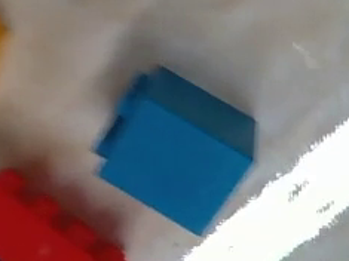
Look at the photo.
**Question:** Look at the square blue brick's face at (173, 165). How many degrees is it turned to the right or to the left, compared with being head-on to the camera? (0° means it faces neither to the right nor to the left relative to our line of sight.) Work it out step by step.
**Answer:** Normal (right, down, forward): [-0.14, 0.37, -0.92]
Result: To the left by 9 degrees

